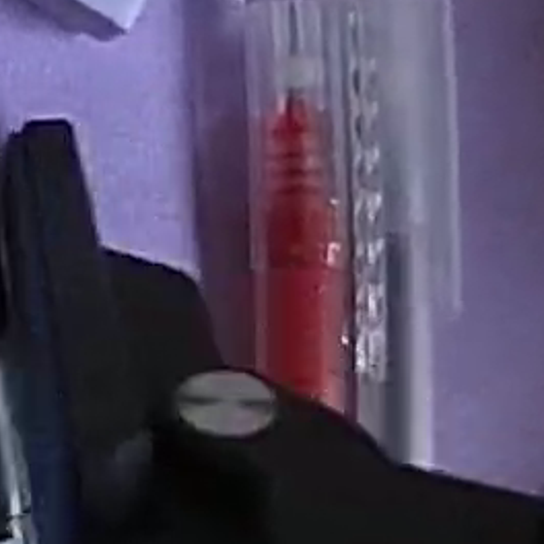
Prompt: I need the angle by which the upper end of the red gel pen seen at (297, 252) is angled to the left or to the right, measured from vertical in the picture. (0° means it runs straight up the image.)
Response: 3 degrees left

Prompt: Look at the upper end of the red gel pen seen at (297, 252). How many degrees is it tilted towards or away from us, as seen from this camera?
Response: 3 degrees towards

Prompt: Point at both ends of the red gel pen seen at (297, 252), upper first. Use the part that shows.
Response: (287, 92) and (303, 412)

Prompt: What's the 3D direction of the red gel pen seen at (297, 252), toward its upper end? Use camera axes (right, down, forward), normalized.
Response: x=-0.06, y=-1.00, z=-0.06

